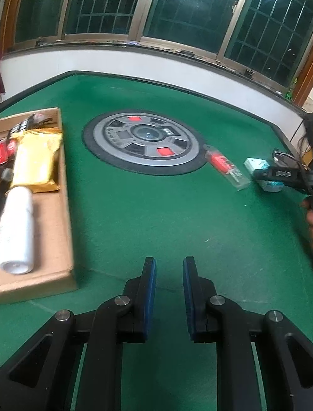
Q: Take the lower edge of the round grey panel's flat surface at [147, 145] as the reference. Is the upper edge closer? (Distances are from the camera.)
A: No.
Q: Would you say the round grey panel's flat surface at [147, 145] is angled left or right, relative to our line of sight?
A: Right.
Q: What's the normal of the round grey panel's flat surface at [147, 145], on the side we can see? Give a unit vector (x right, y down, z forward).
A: (0.20, -0.64, -0.74)
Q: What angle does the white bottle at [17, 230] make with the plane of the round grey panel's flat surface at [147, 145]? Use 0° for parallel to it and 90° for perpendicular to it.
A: 1 deg.
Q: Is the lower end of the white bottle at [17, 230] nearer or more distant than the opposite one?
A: Nearer.
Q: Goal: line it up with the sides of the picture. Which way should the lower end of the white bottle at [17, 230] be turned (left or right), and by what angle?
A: Turn it right by 3 deg.
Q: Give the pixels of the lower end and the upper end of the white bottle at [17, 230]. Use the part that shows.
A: [17, 274] and [21, 186]
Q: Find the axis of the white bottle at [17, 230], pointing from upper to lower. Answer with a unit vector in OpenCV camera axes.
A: (0.35, 0.76, -0.55)
